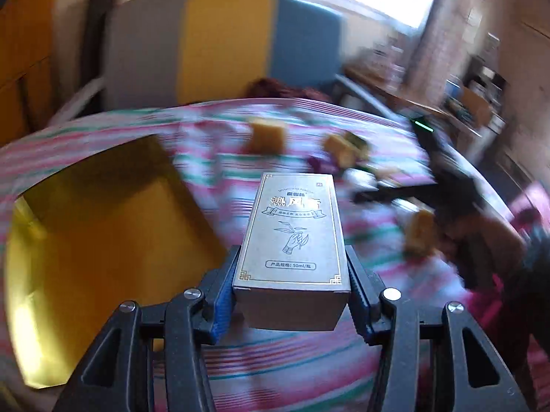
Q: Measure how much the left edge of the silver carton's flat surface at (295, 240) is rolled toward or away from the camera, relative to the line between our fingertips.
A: 1° away
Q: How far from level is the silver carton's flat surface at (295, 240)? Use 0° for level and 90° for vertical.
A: 12°
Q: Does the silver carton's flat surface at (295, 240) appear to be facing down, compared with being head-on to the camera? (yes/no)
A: no
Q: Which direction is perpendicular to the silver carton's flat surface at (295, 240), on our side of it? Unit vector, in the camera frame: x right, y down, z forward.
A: [-0.05, -0.71, -0.70]
